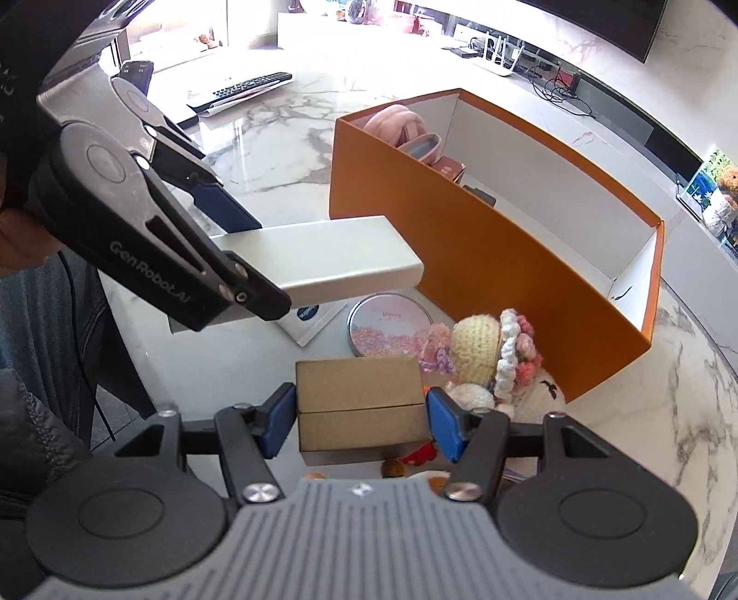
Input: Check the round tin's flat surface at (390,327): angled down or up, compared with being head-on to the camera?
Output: up
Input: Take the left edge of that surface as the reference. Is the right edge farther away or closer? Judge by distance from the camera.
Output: farther away
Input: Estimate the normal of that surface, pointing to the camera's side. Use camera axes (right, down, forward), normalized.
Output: [0.11, -0.57, -0.82]
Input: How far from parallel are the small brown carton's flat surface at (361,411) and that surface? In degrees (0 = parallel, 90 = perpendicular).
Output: 1°
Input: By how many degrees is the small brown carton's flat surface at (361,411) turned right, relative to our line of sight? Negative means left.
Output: 4
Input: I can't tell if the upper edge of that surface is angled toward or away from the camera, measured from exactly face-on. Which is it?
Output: away from the camera
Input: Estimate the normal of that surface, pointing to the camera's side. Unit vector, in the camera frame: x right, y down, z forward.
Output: [0.09, -0.55, -0.83]
